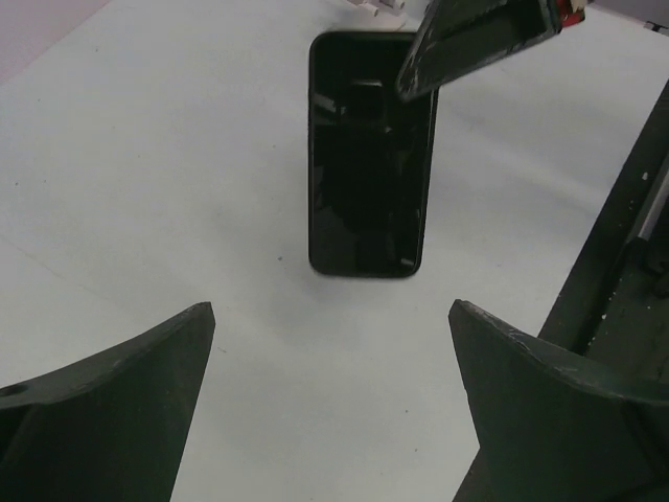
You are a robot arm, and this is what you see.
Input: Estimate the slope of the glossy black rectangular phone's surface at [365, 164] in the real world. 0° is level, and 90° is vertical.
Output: 39°
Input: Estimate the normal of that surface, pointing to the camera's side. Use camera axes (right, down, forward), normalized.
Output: (0.03, 0.27, -0.96)
